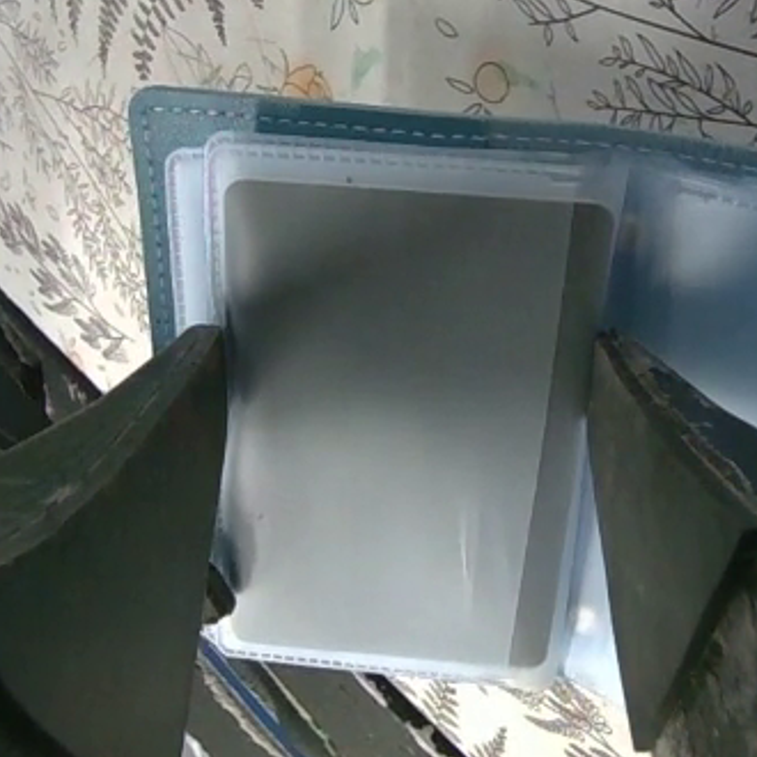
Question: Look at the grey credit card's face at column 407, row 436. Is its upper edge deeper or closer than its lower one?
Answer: Closer

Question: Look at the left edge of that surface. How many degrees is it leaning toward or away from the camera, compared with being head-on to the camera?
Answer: 6 deg away

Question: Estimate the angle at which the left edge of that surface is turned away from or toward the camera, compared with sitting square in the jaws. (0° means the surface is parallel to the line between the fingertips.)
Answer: 4 deg away

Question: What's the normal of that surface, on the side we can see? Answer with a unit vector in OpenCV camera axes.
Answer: x=-0.11, y=0.50, z=-0.86

